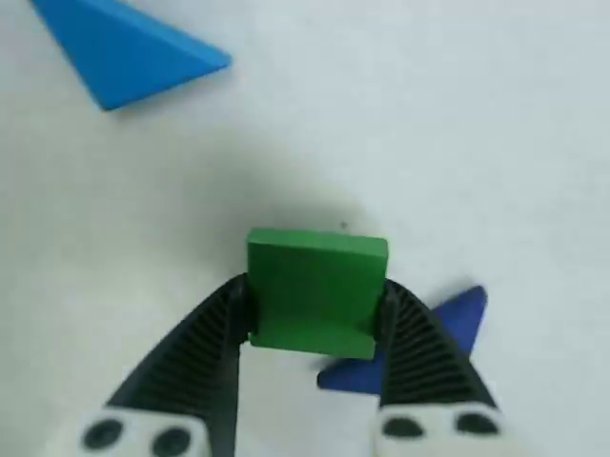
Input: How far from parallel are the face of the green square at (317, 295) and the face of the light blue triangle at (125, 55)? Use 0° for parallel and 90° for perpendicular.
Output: 5°
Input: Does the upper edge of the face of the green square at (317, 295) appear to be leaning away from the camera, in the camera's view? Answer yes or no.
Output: no
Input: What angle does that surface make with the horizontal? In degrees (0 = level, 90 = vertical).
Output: 4°
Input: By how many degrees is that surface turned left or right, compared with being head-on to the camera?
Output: left by 5°
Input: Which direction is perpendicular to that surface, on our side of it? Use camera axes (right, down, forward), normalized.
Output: (-0.09, 0.45, -0.89)
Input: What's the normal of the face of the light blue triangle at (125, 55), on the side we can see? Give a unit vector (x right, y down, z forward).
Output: (-0.05, 0.52, -0.85)
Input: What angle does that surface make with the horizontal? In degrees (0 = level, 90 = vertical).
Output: 4°
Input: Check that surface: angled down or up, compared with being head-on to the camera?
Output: down
